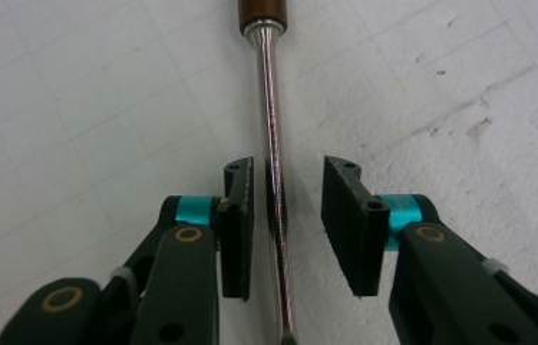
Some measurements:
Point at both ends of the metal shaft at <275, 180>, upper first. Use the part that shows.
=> <262, 20> and <287, 344>
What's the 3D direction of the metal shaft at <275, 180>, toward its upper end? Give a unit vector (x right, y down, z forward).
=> x=-0.08, y=-0.99, z=0.08
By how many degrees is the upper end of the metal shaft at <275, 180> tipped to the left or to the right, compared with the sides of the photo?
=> 4° to the left
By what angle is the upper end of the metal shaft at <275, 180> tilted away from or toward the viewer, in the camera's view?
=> 4° away from the viewer
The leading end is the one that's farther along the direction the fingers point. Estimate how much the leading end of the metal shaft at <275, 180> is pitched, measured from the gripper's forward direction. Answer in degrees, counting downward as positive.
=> -68
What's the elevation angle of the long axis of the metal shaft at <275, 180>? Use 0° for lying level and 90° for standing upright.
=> 1°
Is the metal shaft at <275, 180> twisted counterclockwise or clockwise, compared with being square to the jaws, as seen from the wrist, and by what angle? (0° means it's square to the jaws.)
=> 5° counterclockwise
